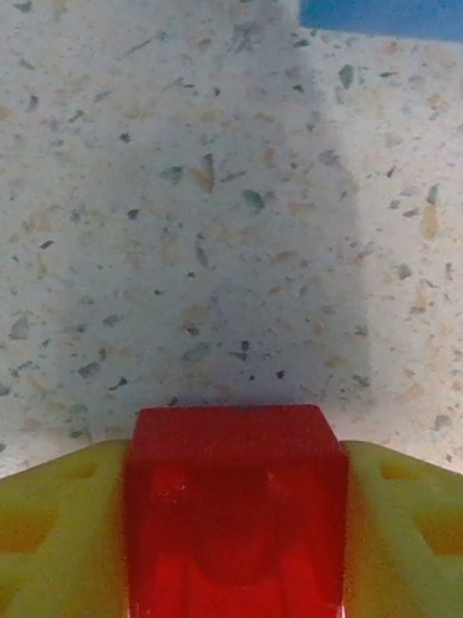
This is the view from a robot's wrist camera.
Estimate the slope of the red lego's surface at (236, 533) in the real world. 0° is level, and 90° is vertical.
0 degrees
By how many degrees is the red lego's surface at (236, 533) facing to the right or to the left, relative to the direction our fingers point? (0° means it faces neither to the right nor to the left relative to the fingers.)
Right by 4 degrees
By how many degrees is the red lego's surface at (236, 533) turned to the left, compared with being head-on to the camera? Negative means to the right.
-4
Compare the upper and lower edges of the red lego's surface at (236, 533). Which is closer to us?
Upper
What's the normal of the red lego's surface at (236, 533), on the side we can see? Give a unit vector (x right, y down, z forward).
[0.06, 0.22, -0.97]
